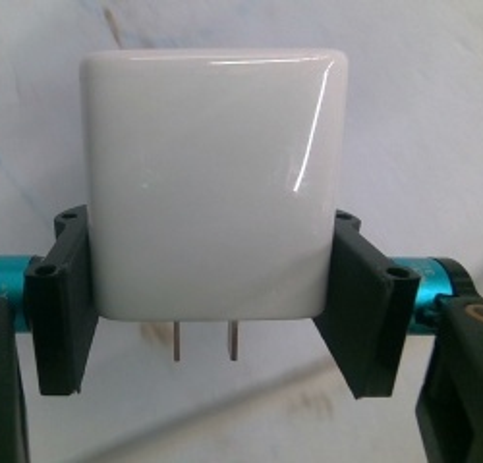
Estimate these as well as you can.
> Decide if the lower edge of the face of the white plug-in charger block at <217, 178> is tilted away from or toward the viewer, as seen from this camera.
away
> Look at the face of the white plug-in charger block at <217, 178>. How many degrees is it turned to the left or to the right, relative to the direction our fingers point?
2 degrees left
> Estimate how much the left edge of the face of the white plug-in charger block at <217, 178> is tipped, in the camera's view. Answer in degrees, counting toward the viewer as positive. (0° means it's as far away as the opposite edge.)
5
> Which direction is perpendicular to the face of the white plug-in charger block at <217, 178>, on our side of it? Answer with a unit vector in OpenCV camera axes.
x=0.13, y=0.27, z=-0.95
